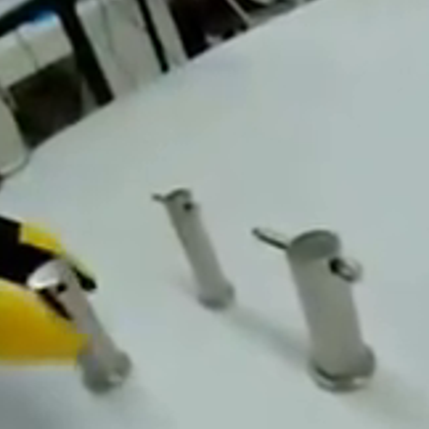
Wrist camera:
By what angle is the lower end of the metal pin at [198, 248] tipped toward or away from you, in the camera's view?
32° away
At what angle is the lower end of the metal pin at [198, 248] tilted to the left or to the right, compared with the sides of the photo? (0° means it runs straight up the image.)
21° right
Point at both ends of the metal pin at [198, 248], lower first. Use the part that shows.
[221, 308] and [175, 187]
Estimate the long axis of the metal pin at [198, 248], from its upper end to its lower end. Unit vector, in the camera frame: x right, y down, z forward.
(0.29, 0.82, 0.49)
